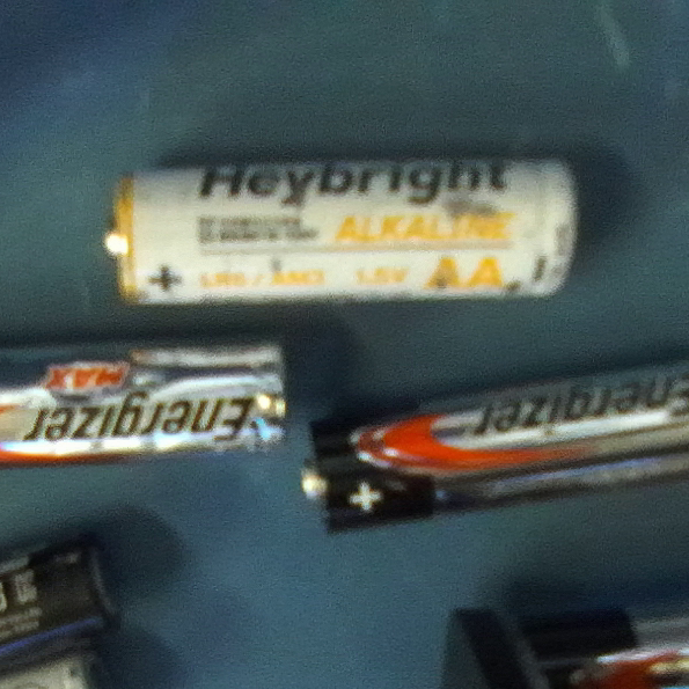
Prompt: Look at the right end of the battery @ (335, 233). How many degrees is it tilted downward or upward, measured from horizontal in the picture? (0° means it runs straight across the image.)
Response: 1° upward

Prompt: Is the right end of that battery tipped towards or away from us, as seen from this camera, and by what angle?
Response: 6° away from us

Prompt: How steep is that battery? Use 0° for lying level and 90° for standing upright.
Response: 1°

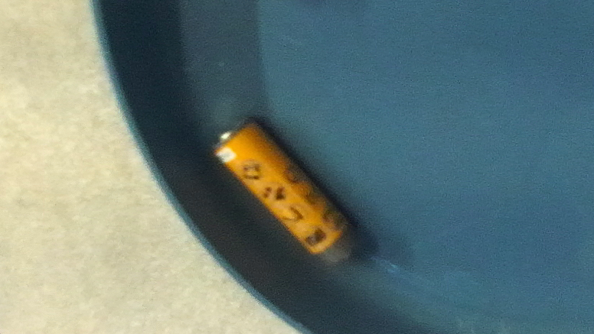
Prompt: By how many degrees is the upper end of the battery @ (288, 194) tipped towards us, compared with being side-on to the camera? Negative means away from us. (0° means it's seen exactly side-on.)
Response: 12

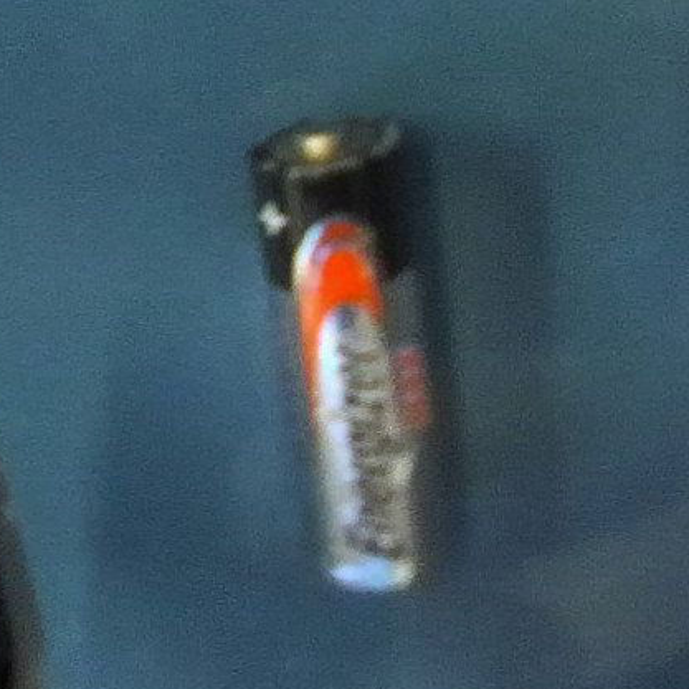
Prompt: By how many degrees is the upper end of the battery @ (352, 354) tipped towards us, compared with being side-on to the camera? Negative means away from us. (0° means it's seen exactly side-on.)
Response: 25

